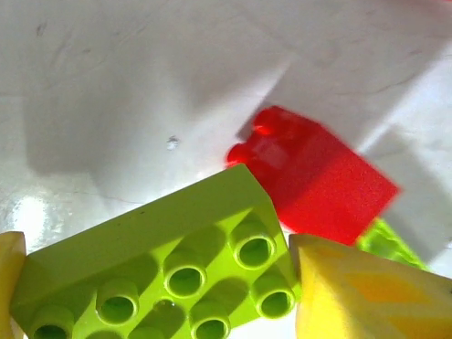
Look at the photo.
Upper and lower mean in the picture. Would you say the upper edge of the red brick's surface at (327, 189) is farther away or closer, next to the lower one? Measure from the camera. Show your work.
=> Normal (right, down, forward): [0.27, 0.33, -0.91]
Result: Closer
